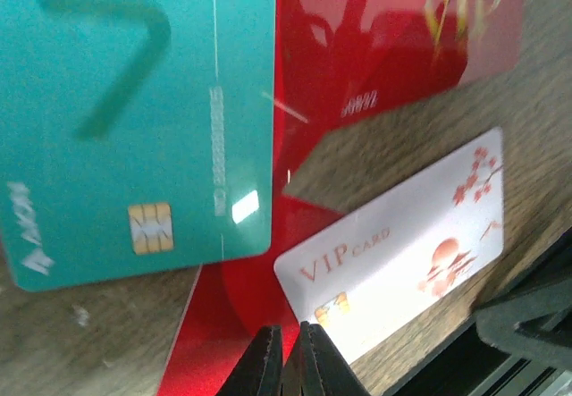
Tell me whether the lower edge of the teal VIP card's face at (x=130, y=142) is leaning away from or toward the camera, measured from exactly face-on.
Away.

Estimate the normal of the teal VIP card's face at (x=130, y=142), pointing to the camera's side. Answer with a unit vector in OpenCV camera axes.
x=0.39, y=0.30, z=-0.87

